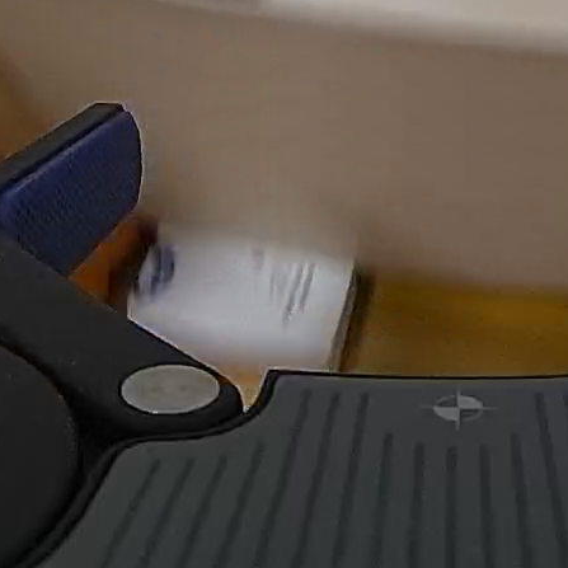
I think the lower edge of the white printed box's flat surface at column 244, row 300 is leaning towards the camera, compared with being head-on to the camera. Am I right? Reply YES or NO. YES
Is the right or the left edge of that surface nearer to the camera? right
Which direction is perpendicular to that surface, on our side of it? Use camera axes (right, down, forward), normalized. [-0.11, -0.50, -0.86]
